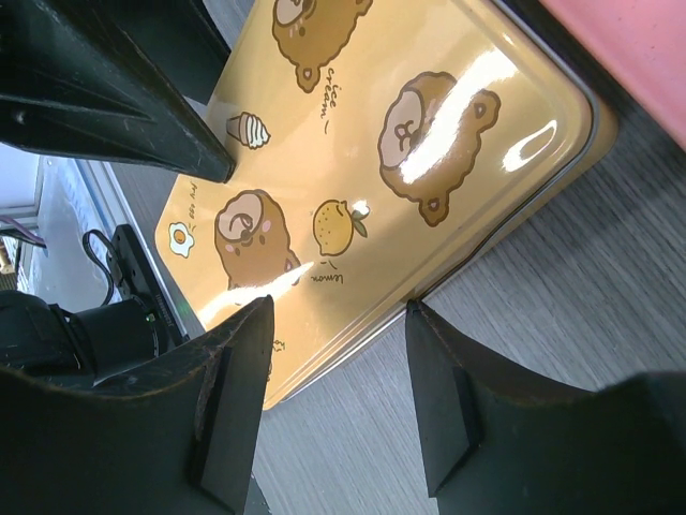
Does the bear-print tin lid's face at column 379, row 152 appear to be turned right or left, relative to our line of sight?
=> left
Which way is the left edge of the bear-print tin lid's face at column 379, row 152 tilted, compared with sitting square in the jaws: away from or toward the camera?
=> away from the camera
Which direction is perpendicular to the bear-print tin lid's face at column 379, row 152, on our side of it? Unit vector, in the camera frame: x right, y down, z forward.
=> (-0.62, 0.21, -0.75)
